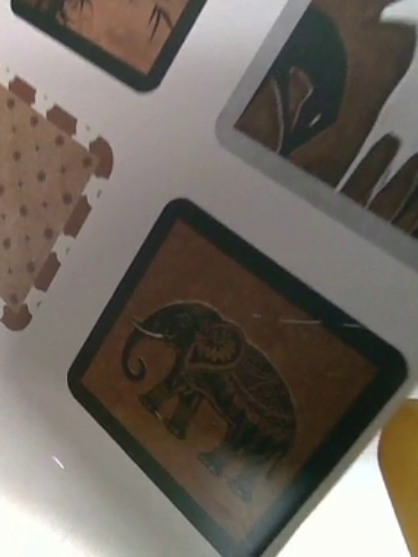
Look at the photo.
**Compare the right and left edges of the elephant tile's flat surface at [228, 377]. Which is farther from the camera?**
the left edge

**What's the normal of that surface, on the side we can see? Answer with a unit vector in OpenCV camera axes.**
x=-0.42, y=0.06, z=-0.91

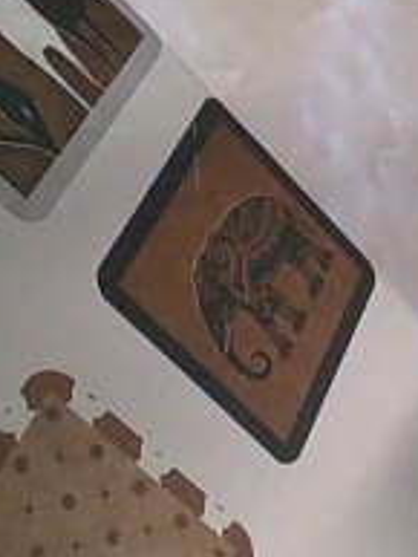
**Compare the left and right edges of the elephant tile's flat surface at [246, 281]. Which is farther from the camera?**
the right edge

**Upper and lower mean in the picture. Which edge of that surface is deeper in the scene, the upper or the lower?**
the upper edge

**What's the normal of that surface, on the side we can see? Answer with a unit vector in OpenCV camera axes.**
x=0.62, y=-0.30, z=-0.72

